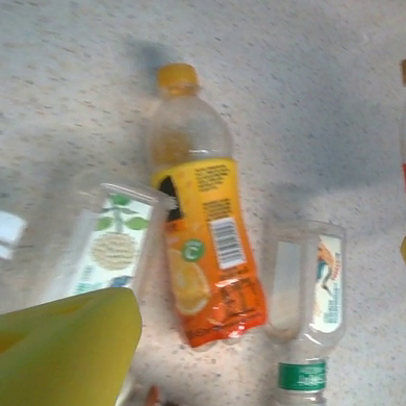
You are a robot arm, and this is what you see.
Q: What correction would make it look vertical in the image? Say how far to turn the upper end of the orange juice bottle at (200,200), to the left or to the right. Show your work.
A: Ends: upper (173,63); lower (228,339)
Result: turn it 11 degrees to the right
